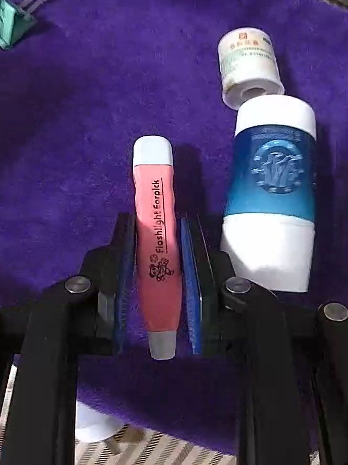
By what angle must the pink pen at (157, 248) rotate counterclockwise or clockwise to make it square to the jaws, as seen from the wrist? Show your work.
Ends: upper (150, 135); lower (165, 359)
Axis, lower to upper (right, down, forward): (-0.08, -0.99, 0.09)
Fingers: (-0.05, -0.52, 0.85)
Result: turn it clockwise by 5 degrees
